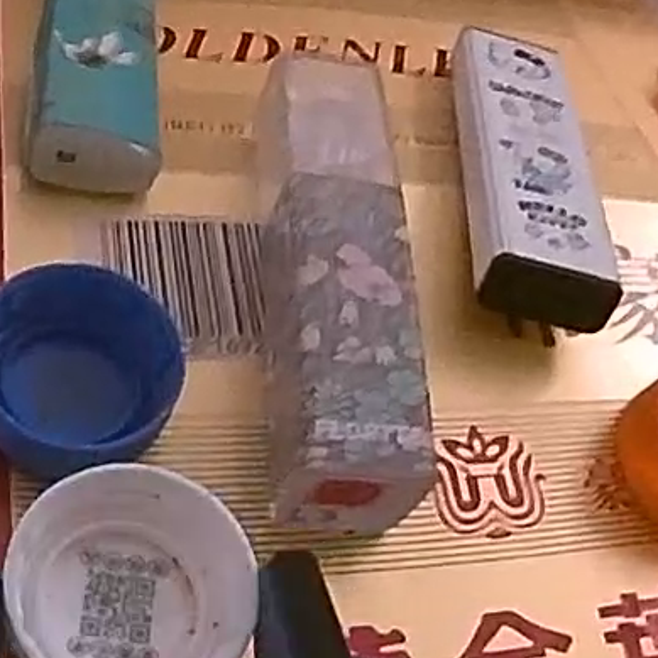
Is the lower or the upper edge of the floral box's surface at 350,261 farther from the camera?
upper
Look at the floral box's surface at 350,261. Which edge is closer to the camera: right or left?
left
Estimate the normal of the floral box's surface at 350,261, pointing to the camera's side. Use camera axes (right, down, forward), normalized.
[0.31, -0.52, -0.79]
